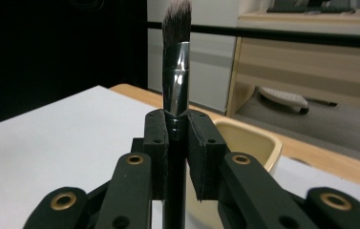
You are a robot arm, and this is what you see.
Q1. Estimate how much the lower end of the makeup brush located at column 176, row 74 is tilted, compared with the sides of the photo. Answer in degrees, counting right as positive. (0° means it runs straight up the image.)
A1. -2

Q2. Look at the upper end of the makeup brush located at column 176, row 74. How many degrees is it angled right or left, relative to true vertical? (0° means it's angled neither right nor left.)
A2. 1 deg left

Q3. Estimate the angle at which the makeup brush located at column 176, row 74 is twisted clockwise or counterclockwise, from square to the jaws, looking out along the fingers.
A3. 1 deg clockwise

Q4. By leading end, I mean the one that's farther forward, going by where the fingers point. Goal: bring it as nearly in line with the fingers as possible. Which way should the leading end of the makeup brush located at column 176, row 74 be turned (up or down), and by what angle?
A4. turn it 75 deg down

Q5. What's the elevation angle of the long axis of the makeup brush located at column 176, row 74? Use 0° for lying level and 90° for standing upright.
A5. 63 deg

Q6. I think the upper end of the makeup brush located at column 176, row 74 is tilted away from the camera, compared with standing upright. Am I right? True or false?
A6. true

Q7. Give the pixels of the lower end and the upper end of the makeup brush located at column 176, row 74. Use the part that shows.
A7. column 174, row 139 and column 178, row 0

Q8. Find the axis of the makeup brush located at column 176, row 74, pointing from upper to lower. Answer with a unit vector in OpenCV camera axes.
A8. (-0.03, 1.00, 0.04)

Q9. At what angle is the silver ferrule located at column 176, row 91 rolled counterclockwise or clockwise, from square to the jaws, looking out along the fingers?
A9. 0 deg

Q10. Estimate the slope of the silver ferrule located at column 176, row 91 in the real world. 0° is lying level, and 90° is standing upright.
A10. 66 deg

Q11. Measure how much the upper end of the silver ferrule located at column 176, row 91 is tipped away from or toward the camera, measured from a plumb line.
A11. 24 deg away

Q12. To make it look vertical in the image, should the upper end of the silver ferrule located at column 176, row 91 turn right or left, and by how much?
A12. turn it 1 deg left

